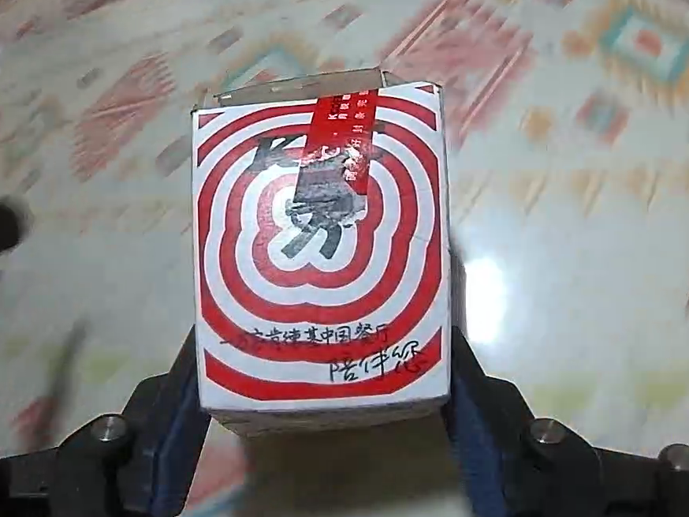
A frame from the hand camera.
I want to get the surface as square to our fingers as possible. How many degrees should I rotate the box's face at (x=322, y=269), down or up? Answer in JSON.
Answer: {"turn": "down", "degrees": 34}
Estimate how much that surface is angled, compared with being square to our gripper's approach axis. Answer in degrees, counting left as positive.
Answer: 5
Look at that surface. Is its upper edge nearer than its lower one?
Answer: no
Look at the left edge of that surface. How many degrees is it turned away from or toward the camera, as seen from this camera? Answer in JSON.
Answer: {"direction": "away", "degrees": 4}
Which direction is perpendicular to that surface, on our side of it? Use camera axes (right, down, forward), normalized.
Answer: (-0.03, -0.22, -0.97)
